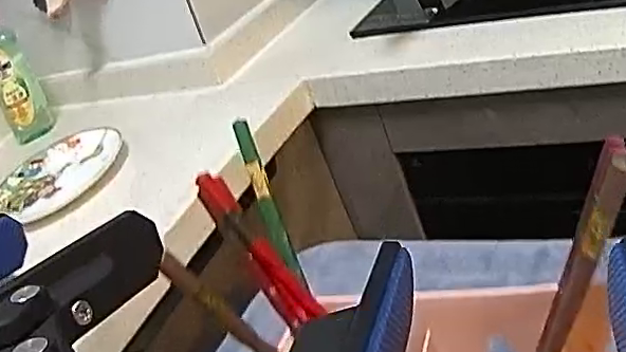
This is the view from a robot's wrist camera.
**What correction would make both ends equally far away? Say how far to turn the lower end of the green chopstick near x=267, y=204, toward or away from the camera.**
turn it 4 degrees toward the camera

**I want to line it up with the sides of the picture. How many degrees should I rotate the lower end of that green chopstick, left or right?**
turn it 20 degrees left

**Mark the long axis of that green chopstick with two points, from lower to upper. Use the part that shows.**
x=300, y=287 and x=237, y=119

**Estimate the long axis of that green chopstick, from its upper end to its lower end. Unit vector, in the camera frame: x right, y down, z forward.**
x=0.34, y=0.94, z=0.04

